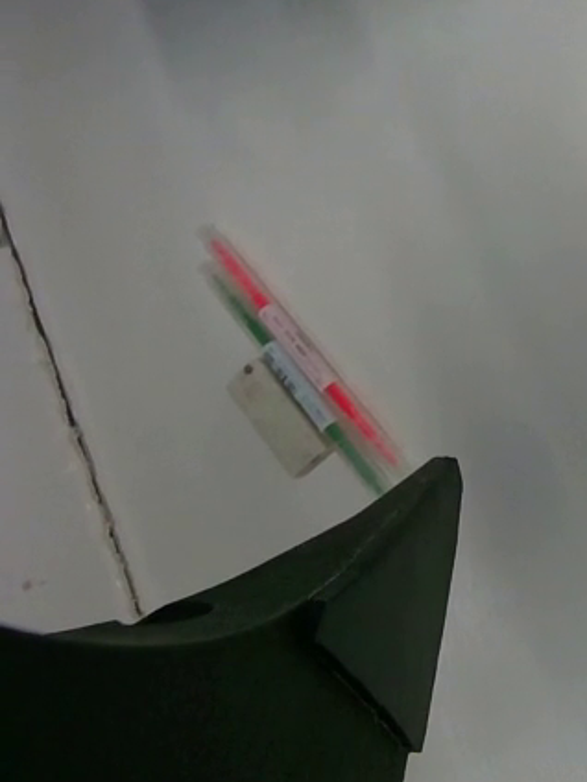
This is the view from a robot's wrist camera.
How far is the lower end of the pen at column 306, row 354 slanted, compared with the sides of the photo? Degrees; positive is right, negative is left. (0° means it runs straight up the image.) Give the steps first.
Ends: lower column 397, row 465; upper column 206, row 232
Result: 39
